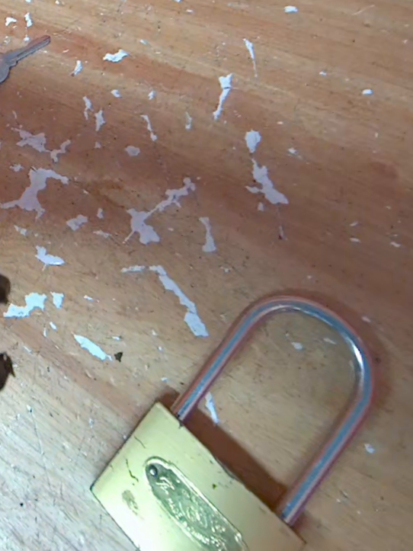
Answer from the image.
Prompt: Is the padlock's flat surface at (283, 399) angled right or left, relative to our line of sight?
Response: right

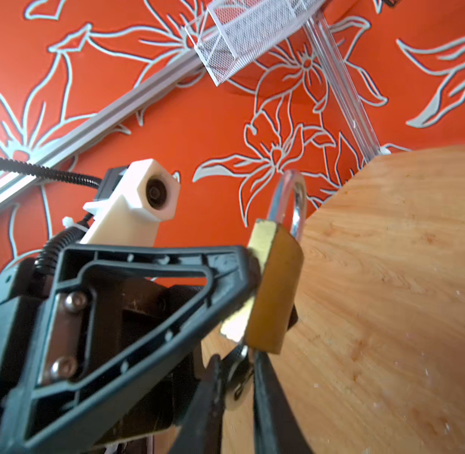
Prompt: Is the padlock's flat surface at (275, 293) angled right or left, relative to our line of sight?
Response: right

